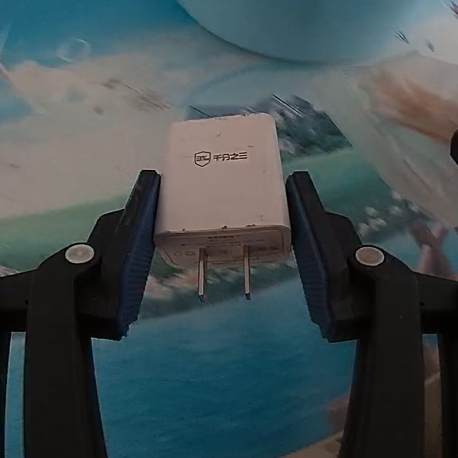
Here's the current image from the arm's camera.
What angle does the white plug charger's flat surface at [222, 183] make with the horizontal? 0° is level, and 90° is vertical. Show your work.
Normal (right, down, forward): [-0.08, -0.40, -0.91]
Up: [0.09, -0.36, -0.93]
Result: 10°
